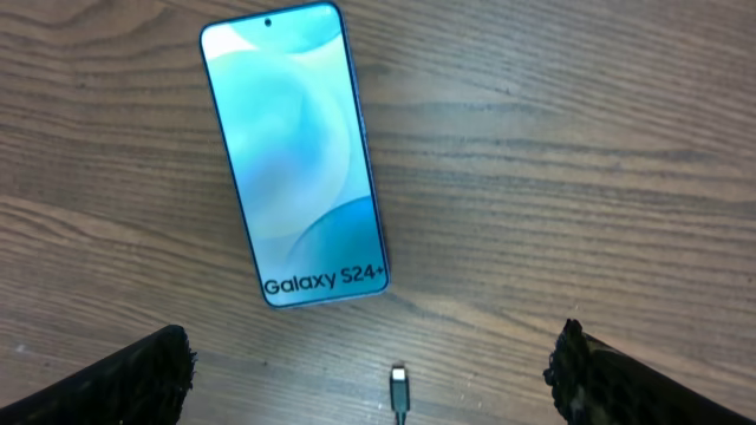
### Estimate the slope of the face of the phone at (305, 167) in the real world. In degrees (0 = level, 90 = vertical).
1°

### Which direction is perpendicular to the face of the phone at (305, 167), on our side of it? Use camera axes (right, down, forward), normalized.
x=-0.01, y=0.22, z=-0.98

